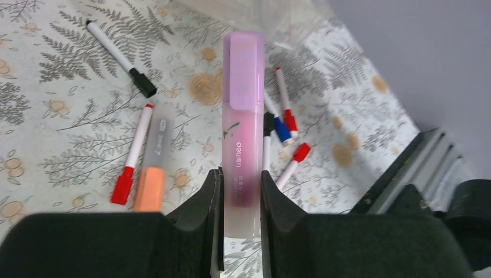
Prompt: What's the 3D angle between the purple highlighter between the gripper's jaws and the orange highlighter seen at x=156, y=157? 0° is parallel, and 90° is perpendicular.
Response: 33°

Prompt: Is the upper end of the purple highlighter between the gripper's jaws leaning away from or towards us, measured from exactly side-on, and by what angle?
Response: towards us by 4°

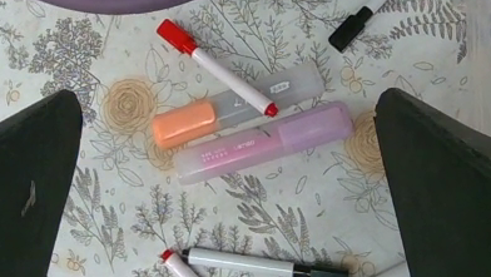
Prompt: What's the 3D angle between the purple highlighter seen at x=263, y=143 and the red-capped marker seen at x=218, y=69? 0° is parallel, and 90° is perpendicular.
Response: 56°

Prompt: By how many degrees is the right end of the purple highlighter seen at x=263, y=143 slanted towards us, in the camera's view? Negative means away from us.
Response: 10

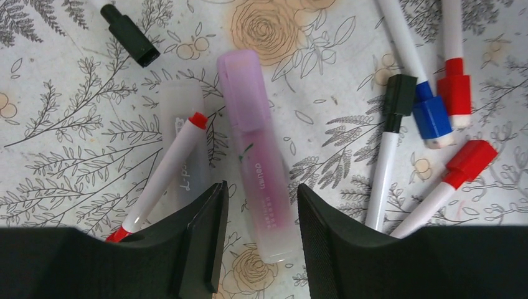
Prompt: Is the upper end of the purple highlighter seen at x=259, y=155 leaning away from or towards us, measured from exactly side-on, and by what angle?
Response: towards us by 8°

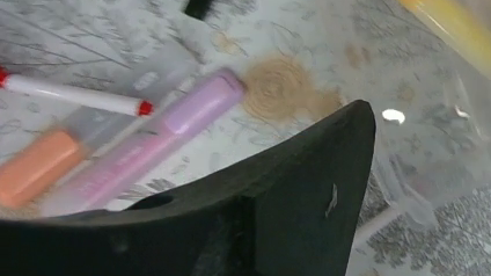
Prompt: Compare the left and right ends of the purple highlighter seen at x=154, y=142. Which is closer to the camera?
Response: the right end

